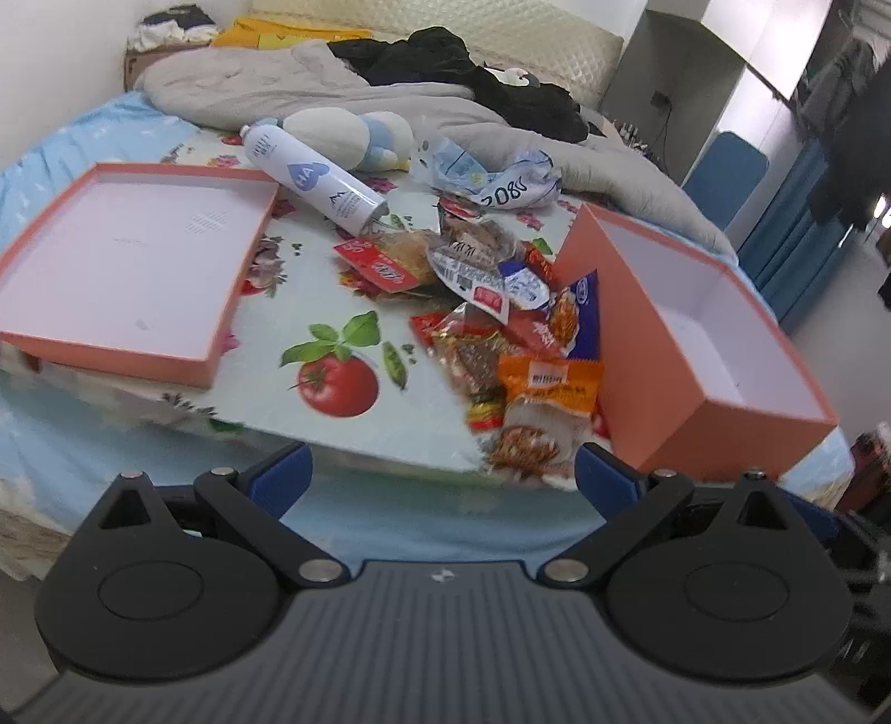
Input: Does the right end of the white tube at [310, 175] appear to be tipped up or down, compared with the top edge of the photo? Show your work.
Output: Ends: right [377, 225]; left [243, 127]
Result: Down
